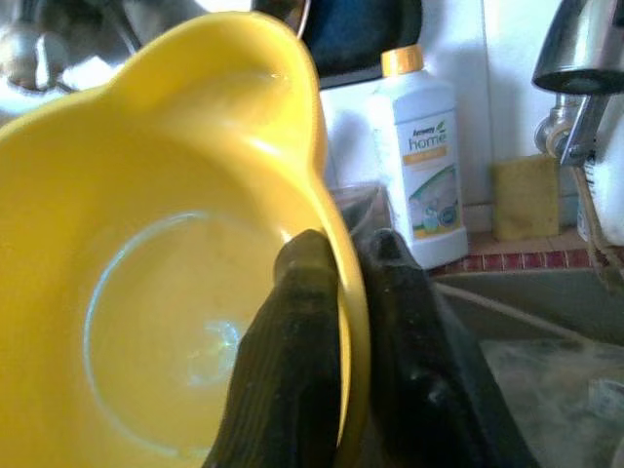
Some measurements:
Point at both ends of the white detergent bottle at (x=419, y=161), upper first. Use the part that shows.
(x=405, y=46) and (x=432, y=268)
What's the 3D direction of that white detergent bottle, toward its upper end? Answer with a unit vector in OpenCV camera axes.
x=-0.19, y=-0.94, z=-0.29
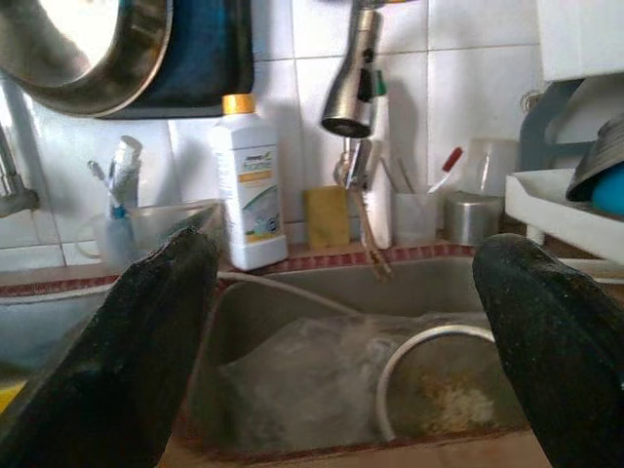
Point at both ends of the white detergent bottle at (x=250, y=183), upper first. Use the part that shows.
(x=238, y=94) and (x=261, y=268)
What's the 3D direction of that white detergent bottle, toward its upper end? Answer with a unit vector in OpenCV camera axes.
x=-0.09, y=-0.96, z=-0.26
